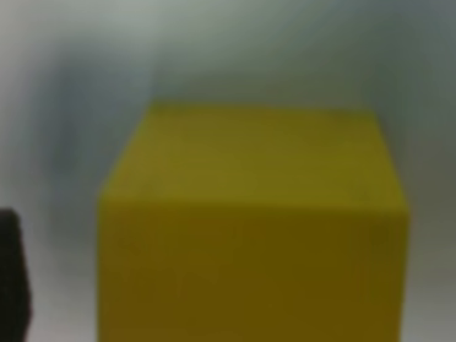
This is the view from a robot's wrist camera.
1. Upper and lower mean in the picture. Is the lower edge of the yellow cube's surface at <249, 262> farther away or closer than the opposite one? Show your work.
Normal (right, down, forward): x=-0.02, y=0.31, z=-0.95
Result: farther away
